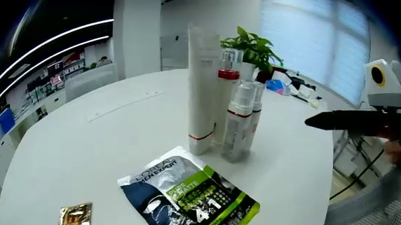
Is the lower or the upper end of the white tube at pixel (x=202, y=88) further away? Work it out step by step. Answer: Ends: upper (x=205, y=23); lower (x=199, y=154)
Axis, lower to upper (right, down, forward): (0.04, -0.93, -0.37)
Result: the lower end
